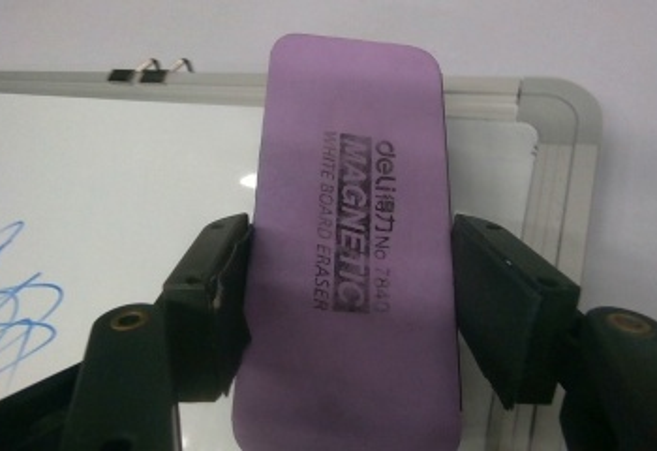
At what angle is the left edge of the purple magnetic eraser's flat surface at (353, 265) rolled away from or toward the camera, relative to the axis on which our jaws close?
1° away
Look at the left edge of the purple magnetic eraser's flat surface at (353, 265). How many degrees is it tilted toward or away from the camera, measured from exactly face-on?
6° toward
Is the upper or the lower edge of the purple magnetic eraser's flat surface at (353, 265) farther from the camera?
upper
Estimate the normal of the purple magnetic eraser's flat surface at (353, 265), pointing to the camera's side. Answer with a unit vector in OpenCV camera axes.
x=0.04, y=-0.28, z=-0.96
